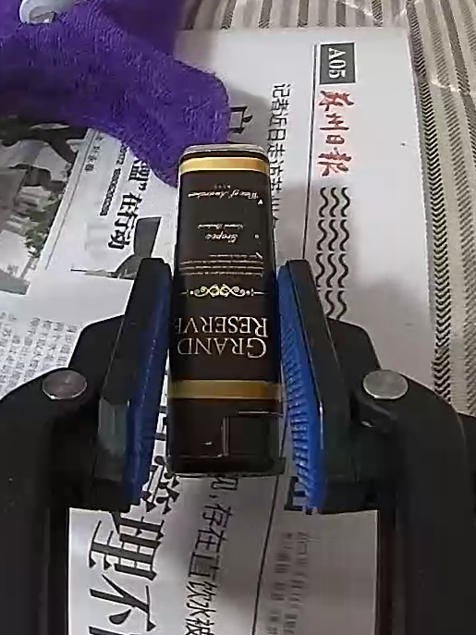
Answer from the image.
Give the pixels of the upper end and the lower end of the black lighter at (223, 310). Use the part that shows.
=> (225, 143) and (221, 475)
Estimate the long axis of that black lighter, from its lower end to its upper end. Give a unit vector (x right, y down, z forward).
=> [0.00, -0.93, 0.36]
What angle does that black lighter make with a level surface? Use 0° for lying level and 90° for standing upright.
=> 4 degrees.
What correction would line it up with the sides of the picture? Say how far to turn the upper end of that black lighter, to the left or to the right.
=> Turn it left by 1 degree.
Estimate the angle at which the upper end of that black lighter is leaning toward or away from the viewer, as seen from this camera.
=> Away by 24 degrees.
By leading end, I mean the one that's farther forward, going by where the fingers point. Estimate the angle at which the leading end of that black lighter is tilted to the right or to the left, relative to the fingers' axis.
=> Right by 1 degree.
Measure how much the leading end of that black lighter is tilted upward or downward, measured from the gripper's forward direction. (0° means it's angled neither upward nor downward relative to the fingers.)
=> Up by 35 degrees.
